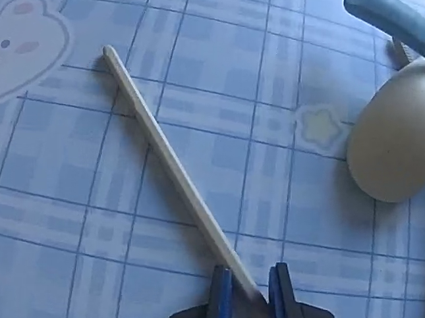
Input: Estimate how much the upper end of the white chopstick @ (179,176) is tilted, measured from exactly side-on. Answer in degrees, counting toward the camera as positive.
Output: -14
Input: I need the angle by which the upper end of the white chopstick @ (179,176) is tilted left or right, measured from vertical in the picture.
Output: 31° left.
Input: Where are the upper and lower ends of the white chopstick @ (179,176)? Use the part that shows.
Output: (105,45) and (259,305)
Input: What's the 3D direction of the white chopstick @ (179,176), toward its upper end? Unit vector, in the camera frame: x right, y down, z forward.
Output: (-0.51, -0.83, 0.21)
